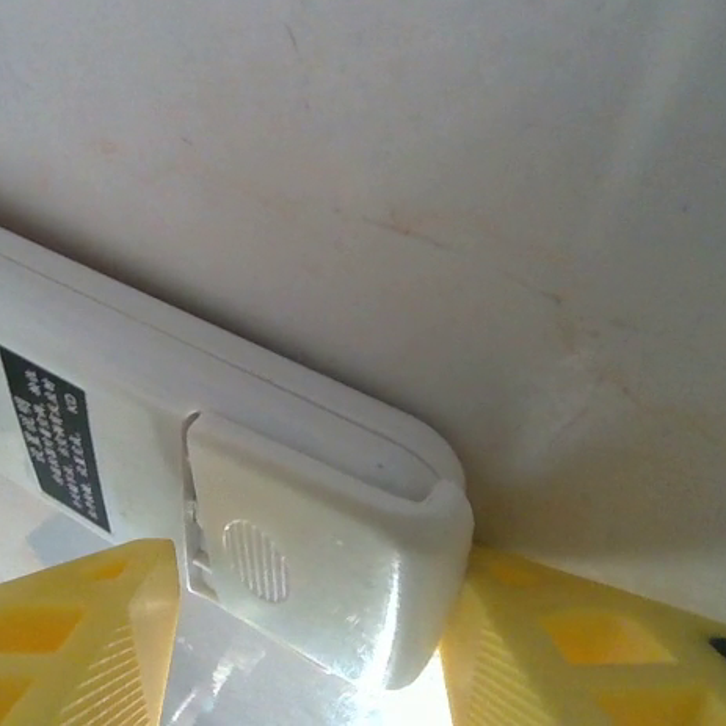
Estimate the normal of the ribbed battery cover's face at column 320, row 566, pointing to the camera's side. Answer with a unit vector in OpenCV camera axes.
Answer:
(-0.41, 0.55, -0.73)
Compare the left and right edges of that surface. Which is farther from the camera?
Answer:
left
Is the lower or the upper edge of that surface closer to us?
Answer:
upper
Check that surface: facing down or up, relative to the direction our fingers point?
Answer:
down
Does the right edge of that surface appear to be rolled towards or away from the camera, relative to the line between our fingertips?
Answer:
towards
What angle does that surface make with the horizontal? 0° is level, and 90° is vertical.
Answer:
4 deg
